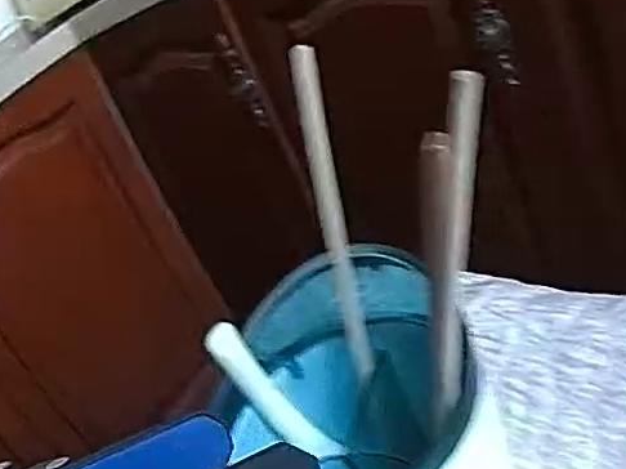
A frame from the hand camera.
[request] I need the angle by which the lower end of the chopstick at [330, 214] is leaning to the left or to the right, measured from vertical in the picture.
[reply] 11 deg right.
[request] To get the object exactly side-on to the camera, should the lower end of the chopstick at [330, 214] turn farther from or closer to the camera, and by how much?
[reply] Turn it 4 deg closer to the camera.
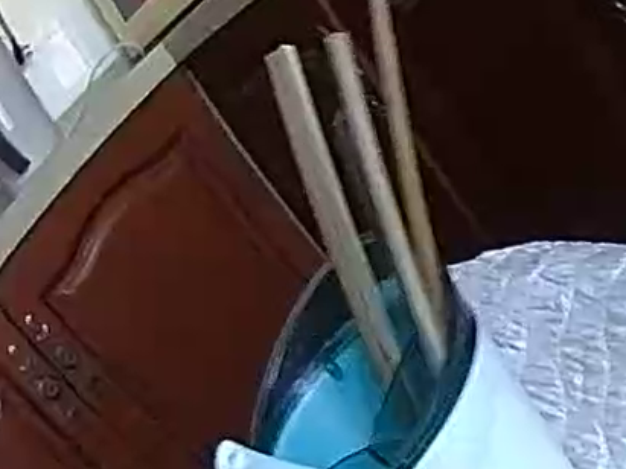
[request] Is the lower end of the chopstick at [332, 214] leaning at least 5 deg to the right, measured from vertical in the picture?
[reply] Yes.
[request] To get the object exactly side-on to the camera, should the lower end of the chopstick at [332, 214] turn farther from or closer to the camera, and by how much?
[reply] Turn it 1 deg farther from the camera.
